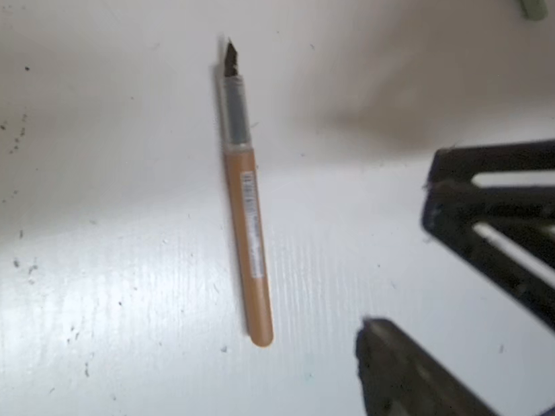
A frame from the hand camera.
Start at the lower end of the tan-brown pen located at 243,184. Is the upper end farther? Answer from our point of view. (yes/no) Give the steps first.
Ends: upper 224,42; lower 263,346
Axis, lower to upper (right, down, forward): (-0.10, -0.96, -0.27)
Result: no
